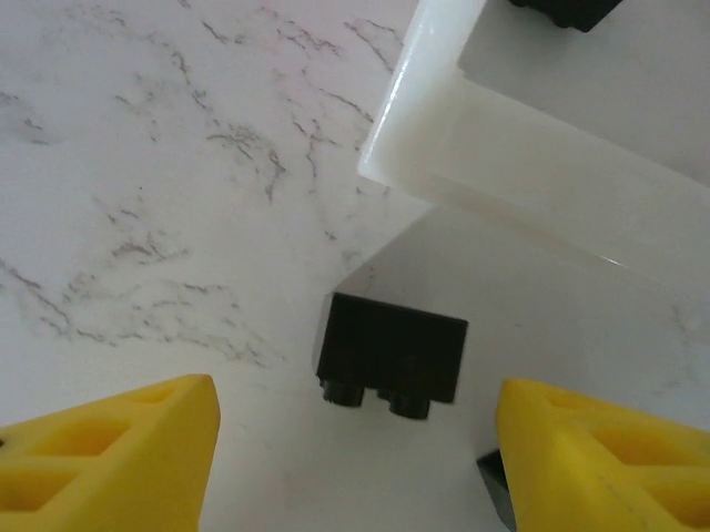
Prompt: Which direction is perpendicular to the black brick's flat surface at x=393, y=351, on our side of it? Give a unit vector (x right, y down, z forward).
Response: [0.04, 0.02, -1.00]

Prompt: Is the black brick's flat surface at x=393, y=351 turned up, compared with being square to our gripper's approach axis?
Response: yes

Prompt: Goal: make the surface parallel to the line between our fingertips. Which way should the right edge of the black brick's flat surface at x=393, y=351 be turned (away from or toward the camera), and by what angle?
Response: turn it toward the camera by 3°

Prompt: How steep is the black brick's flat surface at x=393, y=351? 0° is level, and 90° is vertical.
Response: 8°

